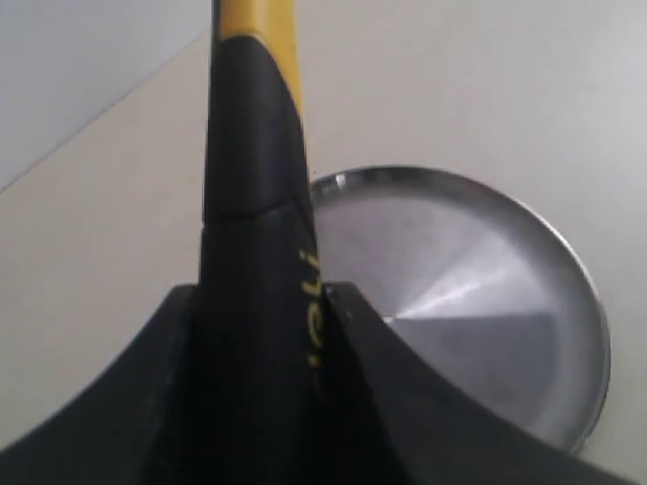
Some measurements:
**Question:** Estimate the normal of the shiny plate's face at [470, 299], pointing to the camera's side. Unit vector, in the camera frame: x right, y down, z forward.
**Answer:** x=-0.13, y=-0.51, z=-0.85

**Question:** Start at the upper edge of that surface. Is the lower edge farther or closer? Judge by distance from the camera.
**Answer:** closer

